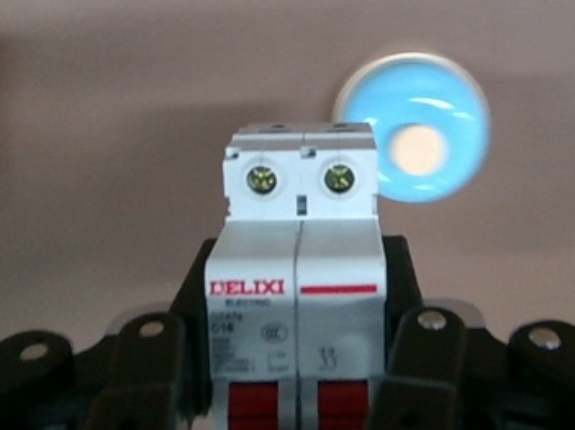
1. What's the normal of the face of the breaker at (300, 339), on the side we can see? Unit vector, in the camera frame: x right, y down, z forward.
x=-0.07, y=0.29, z=-0.96
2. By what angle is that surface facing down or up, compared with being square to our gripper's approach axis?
Up by 5°
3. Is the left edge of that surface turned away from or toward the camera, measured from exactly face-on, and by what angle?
Away by 3°
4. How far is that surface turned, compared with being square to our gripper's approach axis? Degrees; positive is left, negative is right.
-1
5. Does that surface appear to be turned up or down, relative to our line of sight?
Down
